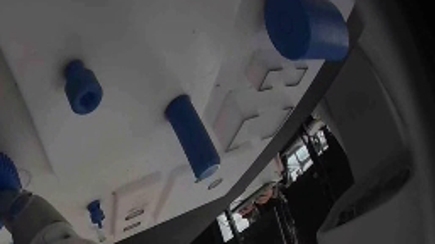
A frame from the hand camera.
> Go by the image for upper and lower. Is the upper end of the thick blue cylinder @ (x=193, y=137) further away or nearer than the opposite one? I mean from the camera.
Further away
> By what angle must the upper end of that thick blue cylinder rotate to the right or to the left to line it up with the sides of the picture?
Turn it 26° right
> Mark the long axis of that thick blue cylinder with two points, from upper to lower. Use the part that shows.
(x=174, y=100) and (x=211, y=174)
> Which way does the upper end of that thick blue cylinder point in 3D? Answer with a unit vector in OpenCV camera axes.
(-0.52, -0.78, 0.34)
